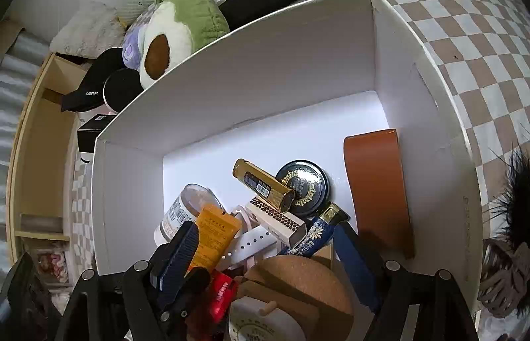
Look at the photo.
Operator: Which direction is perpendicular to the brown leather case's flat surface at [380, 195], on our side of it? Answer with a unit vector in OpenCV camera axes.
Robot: (-0.64, 0.02, -0.77)
